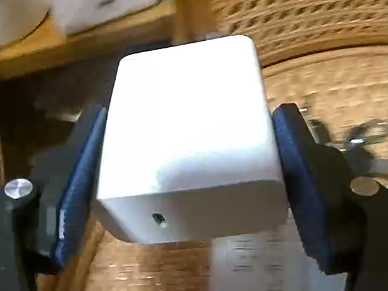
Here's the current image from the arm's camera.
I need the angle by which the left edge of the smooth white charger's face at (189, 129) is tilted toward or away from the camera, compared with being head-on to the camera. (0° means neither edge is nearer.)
10° away from the camera

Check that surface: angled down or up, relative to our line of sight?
up

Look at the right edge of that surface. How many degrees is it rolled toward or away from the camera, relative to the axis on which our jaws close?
9° toward the camera

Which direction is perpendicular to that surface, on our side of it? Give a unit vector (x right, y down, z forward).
[-0.14, -0.57, -0.81]

